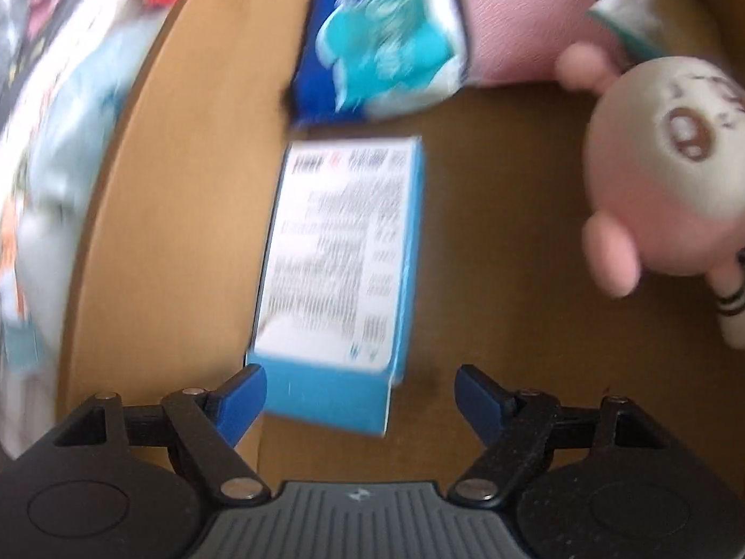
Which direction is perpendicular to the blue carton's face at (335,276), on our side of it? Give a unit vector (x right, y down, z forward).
x=-0.28, y=-0.18, z=-0.94
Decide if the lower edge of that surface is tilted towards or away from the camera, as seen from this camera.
towards
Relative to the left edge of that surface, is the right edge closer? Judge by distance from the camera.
yes
